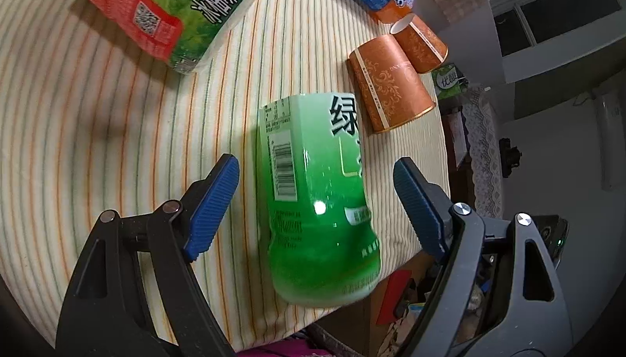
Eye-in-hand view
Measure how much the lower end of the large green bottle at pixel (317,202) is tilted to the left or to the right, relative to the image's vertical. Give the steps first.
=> Ends: lower (330,306); upper (305,94)
Result: Right by 7 degrees
